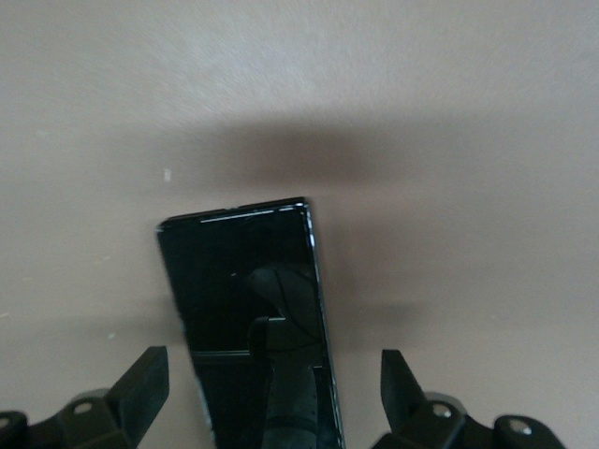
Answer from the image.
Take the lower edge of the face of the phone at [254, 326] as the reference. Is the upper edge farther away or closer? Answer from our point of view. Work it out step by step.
Normal (right, down, forward): (-0.02, 0.26, -0.97)
Result: closer
